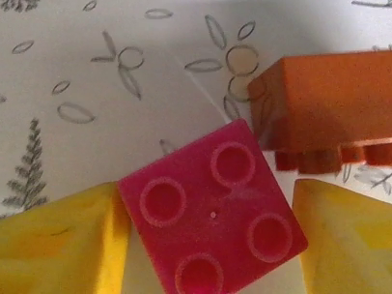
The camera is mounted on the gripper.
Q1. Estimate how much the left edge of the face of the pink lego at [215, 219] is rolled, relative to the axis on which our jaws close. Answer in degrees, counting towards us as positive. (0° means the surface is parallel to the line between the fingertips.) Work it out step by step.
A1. Normal (right, down, forward): (0.00, 0.00, -1.00)
Line between the fingertips: (1.00, -0.01, -0.04)
Result: 2

